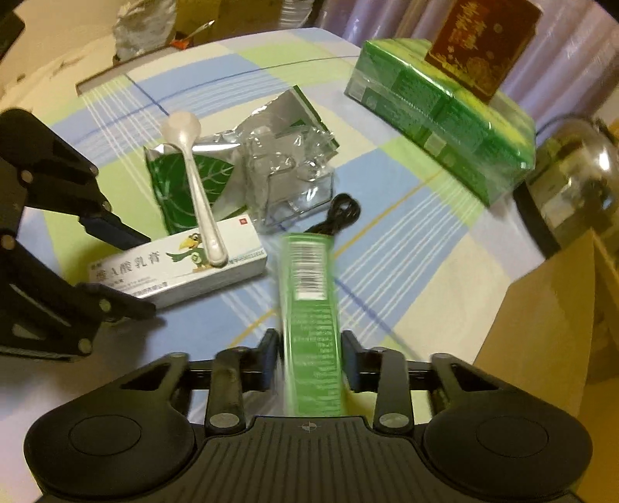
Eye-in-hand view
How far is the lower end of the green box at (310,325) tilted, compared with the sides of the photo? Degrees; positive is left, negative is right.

-3

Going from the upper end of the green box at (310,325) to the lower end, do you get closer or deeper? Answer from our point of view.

closer

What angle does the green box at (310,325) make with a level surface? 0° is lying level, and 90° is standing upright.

3 degrees

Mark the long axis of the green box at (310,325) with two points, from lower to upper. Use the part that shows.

(315,417) and (305,232)

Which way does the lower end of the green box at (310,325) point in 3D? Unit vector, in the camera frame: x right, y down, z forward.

x=0.05, y=0.90, z=-0.43

